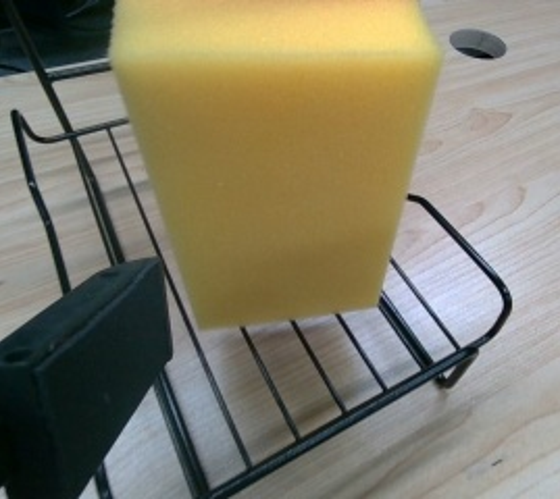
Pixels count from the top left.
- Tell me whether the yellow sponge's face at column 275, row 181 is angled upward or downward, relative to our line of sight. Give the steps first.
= Normal (right, down, forward): x=0.04, y=0.76, z=-0.65
Result: Down
